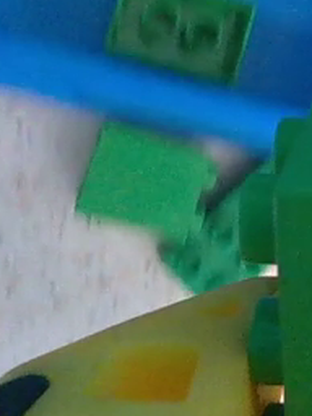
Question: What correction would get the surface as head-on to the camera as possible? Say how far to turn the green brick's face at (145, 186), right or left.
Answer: turn it left by 3 degrees

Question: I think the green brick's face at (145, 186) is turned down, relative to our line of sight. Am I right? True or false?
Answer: true

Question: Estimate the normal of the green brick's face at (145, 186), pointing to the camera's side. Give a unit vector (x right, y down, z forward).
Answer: [0.07, 0.18, -0.98]

